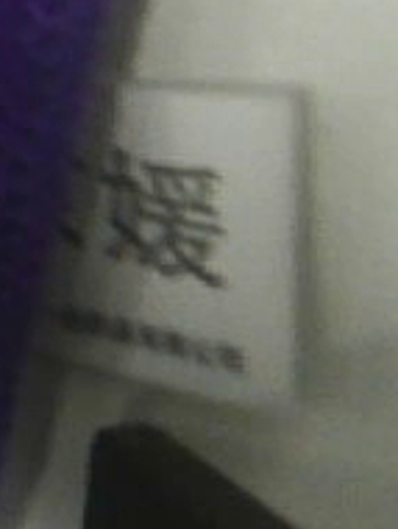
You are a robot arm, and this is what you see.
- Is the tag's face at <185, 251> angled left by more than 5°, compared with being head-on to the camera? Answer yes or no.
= Yes.
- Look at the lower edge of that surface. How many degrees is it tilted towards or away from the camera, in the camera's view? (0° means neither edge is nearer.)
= 23° away.
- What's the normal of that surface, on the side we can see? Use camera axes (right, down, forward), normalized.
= (-0.25, 0.39, -0.89)
